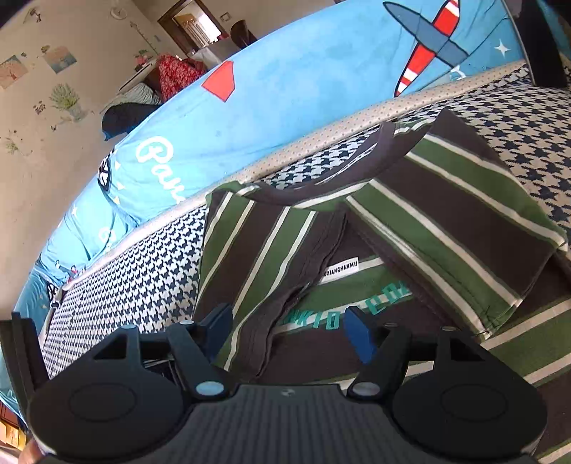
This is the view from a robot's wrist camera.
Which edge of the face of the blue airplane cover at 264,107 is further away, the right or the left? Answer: The left edge
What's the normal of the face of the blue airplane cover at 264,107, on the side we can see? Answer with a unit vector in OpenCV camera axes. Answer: (-0.20, 0.50, -0.84)
